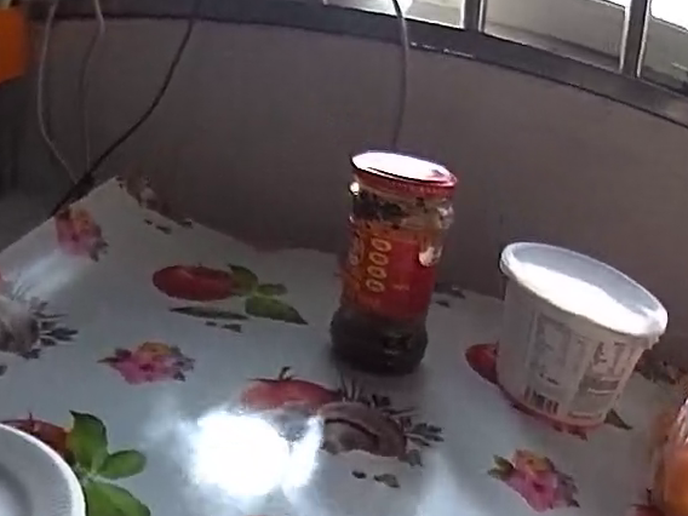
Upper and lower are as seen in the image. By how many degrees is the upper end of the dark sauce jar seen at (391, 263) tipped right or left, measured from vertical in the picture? 9° right
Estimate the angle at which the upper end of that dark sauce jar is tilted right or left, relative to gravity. 0°
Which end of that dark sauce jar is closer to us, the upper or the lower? the upper end
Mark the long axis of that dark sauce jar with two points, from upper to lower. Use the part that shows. (407, 154) and (371, 372)
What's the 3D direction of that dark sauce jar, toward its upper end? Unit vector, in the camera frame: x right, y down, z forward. x=0.15, y=-0.93, z=-0.35
